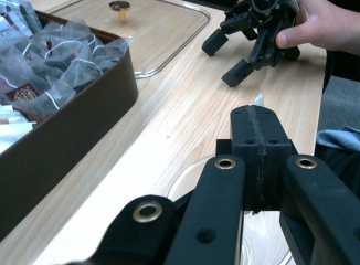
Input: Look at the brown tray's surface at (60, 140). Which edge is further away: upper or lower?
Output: lower
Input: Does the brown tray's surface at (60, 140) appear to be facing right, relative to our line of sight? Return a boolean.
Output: true
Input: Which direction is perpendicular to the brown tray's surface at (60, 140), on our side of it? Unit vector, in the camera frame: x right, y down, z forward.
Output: (0.88, 0.35, -0.32)
